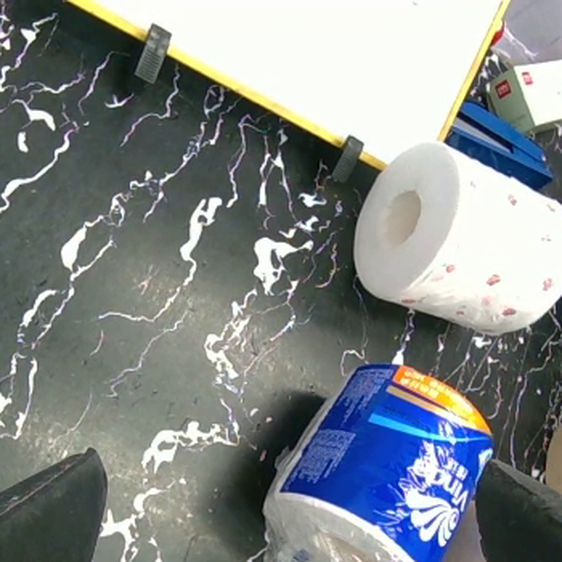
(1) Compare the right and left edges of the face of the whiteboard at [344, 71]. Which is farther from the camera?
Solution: The right edge.
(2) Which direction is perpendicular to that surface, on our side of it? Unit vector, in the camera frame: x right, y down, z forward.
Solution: [0.39, 0.20, -0.90]
